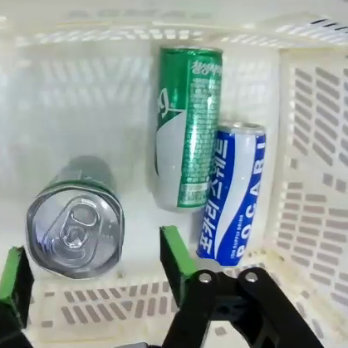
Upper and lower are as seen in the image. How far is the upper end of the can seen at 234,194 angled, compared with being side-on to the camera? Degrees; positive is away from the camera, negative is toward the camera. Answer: -19
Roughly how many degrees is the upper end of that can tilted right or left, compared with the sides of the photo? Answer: 10 degrees right
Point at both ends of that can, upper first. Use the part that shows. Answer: 244,122 and 218,264
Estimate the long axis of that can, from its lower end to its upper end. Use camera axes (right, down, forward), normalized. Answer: x=0.10, y=-0.95, z=-0.28
